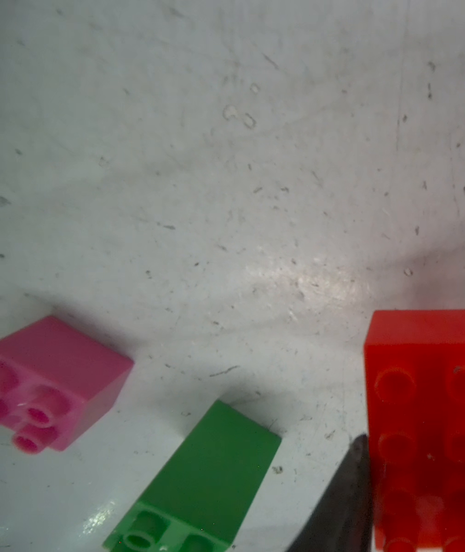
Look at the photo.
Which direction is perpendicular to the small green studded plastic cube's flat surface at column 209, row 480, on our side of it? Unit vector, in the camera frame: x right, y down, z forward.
[0.39, -0.67, -0.63]
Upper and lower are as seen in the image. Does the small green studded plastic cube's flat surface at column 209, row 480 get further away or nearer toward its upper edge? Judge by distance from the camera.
Further away
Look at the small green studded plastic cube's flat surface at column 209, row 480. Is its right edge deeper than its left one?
Yes
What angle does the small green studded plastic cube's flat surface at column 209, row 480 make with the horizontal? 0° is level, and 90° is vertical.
90 deg
